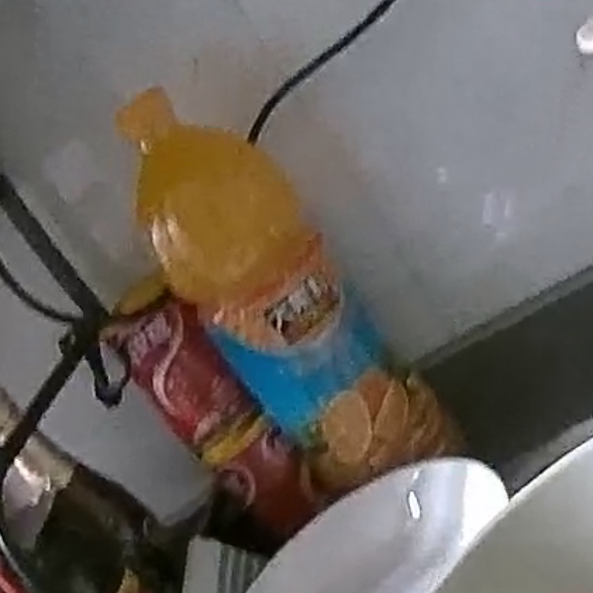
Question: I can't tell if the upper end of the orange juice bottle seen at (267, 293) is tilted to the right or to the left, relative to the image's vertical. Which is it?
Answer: left

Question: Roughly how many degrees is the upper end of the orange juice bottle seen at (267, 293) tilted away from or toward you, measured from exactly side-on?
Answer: toward by 7°

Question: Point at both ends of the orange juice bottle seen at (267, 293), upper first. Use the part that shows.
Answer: (136, 95) and (410, 487)

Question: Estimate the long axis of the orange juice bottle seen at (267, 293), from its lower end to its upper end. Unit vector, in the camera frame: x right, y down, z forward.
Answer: (-0.59, -0.80, -0.14)

